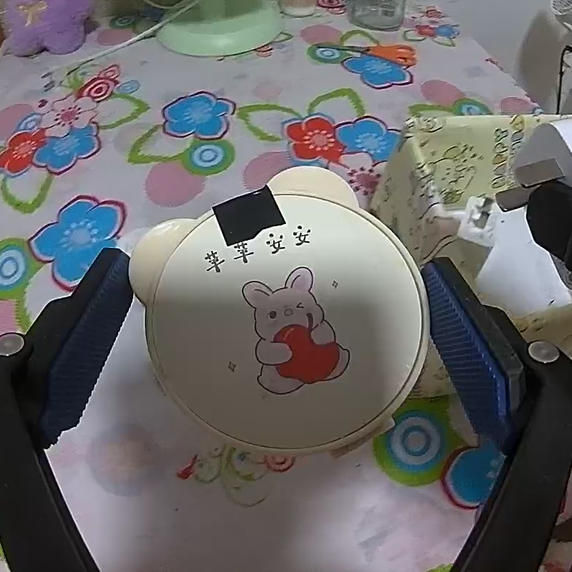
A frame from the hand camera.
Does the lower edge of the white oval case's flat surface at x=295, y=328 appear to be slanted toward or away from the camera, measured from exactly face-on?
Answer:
toward
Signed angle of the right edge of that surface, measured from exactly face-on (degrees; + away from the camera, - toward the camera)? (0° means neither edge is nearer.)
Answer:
3
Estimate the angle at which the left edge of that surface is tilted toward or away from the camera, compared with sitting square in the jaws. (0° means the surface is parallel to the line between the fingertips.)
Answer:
1° away
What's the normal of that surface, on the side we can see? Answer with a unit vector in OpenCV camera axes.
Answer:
x=0.03, y=-0.30, z=-0.95
